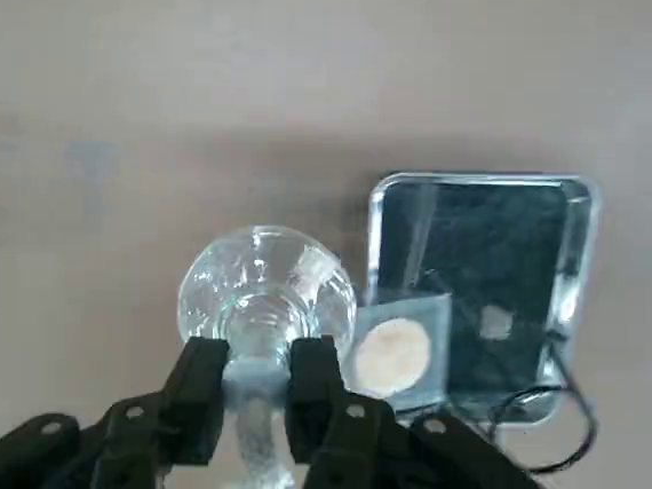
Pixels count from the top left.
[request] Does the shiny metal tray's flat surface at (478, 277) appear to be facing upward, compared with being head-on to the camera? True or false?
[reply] false
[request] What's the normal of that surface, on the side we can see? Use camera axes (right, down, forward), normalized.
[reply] x=0.05, y=0.30, z=-0.95
